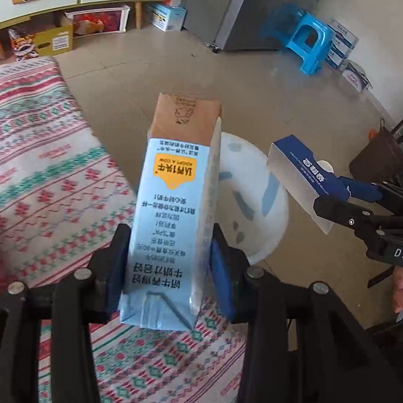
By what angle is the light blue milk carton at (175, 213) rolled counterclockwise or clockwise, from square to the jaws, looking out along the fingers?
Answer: 8° CW.
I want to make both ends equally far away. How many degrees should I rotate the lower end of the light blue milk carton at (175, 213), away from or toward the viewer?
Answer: Turn it 7° away from the viewer.
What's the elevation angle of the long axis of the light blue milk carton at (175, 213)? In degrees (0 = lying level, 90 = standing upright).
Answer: 20°.
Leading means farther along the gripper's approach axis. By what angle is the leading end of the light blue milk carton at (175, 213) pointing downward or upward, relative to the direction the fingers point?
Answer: 59° up.
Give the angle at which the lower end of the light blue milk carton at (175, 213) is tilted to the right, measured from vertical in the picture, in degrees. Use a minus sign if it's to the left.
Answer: -7
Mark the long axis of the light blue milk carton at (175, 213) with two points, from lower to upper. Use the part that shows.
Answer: (160, 329) and (187, 96)
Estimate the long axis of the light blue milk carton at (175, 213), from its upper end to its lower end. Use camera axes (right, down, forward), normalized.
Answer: [-0.09, 0.98, -0.16]
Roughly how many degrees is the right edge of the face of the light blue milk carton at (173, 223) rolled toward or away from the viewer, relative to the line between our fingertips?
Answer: 1° away.
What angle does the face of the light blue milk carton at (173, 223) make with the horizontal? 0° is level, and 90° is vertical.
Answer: 24°.
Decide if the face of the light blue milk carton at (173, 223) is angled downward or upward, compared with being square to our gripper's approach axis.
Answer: Up.
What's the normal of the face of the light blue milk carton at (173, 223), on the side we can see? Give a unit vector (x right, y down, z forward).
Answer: [0.18, -0.14, -0.97]
